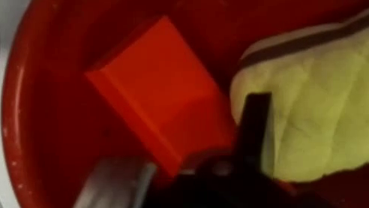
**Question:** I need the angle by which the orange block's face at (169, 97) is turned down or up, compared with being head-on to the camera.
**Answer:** Up by 3°.

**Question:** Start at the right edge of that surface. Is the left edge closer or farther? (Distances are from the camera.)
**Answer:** Closer.

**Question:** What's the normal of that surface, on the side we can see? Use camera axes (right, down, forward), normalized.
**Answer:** (0.45, -0.04, -0.89)

